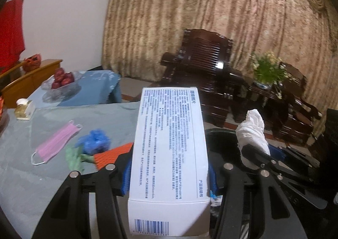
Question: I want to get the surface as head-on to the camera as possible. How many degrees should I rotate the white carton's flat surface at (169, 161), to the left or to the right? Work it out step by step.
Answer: Normal (right, down, forward): x=0.00, y=-0.52, z=-0.85
Result: 0°.

